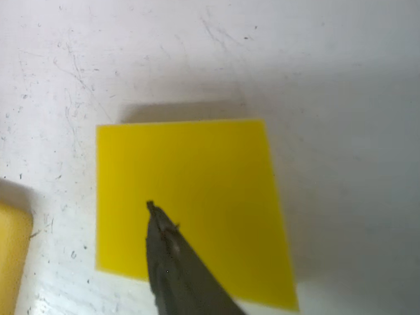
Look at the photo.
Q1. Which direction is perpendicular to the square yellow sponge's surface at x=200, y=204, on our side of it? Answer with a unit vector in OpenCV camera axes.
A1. x=-0.09, y=-0.08, z=-0.99

